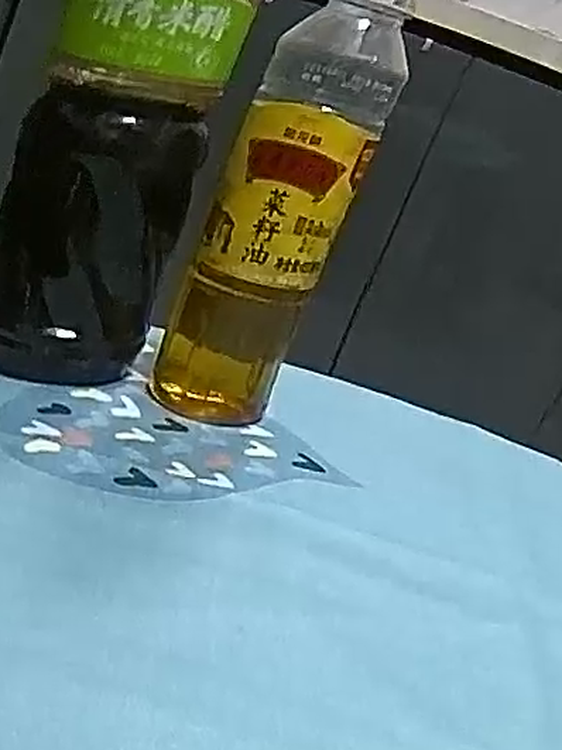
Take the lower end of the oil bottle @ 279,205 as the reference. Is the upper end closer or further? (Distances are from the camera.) Closer.
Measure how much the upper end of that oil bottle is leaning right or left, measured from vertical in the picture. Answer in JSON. {"direction": "right", "degrees": 24}
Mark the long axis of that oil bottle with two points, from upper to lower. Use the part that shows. 380,1 and 192,418
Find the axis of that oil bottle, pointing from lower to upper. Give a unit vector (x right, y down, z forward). [0.34, -0.88, -0.32]
